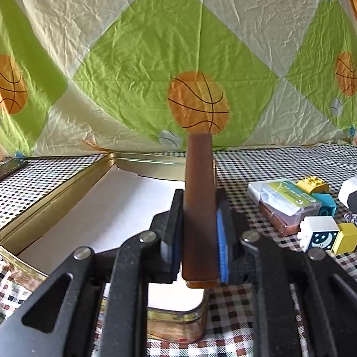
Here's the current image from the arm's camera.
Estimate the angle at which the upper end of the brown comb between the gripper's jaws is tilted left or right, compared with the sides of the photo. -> 0 degrees
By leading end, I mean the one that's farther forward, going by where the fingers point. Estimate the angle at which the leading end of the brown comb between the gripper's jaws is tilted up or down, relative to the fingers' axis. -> 31 degrees up
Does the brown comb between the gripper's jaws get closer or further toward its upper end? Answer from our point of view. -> further
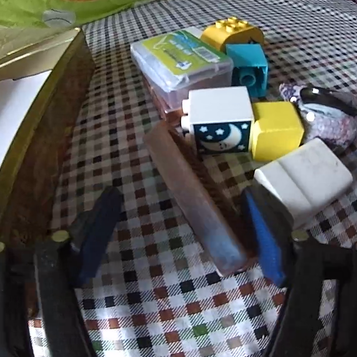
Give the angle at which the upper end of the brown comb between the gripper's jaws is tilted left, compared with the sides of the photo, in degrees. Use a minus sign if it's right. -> 33
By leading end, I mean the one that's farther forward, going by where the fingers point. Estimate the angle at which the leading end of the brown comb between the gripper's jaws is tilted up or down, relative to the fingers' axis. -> 27 degrees up
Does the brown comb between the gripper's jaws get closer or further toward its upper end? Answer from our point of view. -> further
